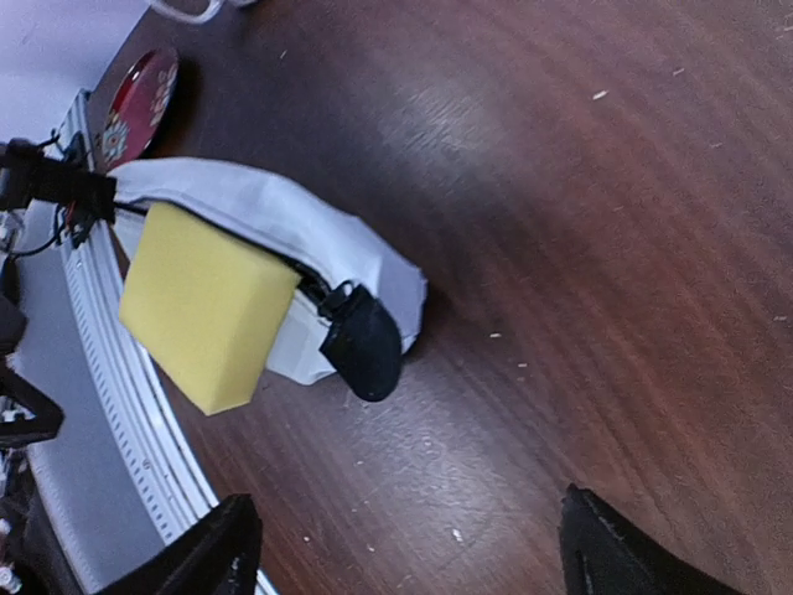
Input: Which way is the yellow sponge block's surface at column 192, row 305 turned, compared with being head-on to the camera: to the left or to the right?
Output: to the left
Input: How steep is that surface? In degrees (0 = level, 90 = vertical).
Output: 6 deg
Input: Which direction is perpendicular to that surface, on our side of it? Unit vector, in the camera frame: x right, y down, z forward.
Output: x=-0.32, y=-0.06, z=-0.94
